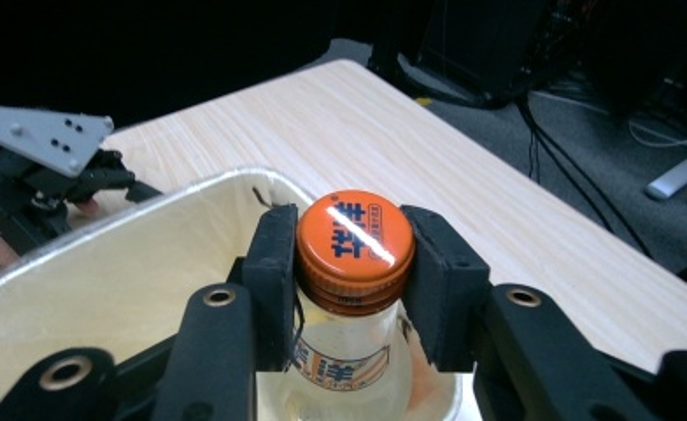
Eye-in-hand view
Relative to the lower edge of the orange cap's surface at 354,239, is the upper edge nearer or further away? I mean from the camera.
further away
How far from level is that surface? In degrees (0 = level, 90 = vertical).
4°
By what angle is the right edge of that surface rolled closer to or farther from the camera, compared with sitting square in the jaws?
farther from the camera by 1°
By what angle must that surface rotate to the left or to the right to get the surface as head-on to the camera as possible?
turn it to the left by 7°
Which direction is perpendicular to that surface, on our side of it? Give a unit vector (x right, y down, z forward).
[0.07, -0.69, -0.72]
